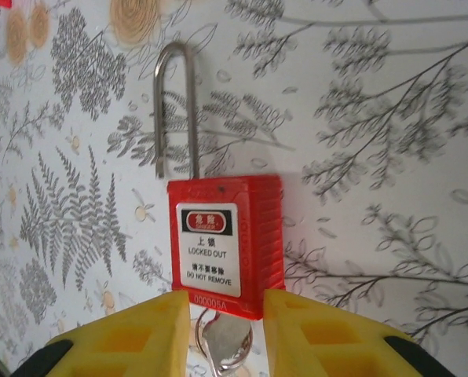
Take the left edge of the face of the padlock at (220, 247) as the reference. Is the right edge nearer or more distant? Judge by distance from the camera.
Nearer

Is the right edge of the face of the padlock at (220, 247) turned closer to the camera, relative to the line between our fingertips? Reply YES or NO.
YES

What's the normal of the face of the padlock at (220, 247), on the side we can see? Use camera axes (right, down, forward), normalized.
(-0.57, 0.06, -0.82)

